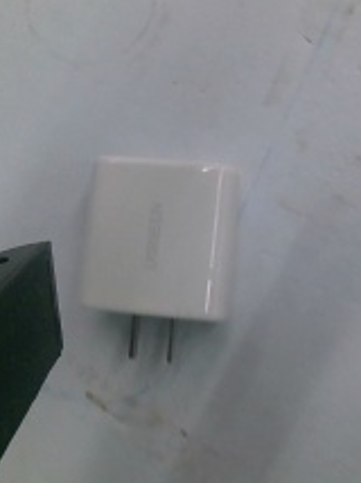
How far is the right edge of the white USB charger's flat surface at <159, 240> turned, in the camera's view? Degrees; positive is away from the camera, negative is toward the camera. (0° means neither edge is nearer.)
-11
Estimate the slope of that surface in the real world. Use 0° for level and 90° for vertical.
2 deg
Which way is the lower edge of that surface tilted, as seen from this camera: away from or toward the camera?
toward
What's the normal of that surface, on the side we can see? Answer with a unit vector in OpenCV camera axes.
(-0.14, -0.15, -0.98)
